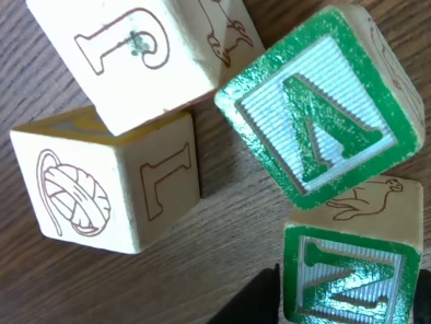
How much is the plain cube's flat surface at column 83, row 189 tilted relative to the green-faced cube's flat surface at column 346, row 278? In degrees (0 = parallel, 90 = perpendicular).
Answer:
4°
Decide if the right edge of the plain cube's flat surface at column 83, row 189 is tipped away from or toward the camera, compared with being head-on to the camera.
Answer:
toward the camera
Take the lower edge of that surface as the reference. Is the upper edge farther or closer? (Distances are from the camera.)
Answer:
closer
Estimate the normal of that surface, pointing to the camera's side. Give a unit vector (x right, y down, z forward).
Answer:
[-0.49, 0.39, -0.78]
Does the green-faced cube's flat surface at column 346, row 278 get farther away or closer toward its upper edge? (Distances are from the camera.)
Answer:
closer
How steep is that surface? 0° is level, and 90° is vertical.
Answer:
4°
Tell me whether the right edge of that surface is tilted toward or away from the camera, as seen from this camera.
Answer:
toward the camera
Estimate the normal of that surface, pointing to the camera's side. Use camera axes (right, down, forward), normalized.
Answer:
[-0.48, 0.34, -0.81]
